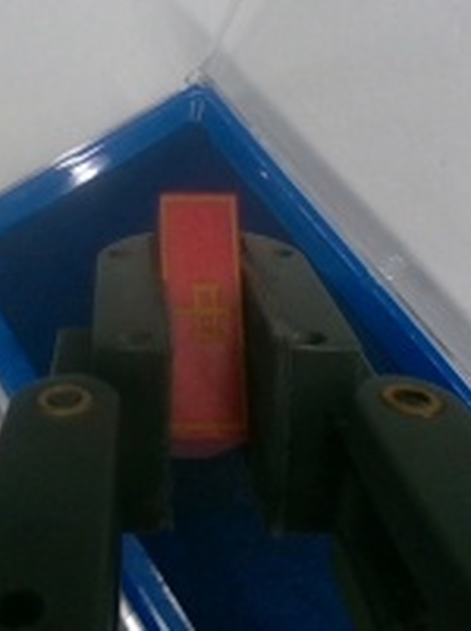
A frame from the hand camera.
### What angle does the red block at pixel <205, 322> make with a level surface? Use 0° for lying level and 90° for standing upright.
1°.

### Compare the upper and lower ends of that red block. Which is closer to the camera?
Lower.

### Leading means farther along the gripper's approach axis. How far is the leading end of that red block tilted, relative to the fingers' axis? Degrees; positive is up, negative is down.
47

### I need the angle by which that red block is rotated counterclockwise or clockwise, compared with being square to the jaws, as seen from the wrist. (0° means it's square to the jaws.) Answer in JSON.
{"direction": "none", "degrees": 0}

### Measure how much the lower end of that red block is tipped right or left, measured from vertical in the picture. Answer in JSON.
{"direction": "right", "degrees": 2}

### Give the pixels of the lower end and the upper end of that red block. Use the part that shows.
<210, 456> and <200, 194>

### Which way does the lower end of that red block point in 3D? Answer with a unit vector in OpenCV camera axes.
[0.05, 0.94, -0.33]

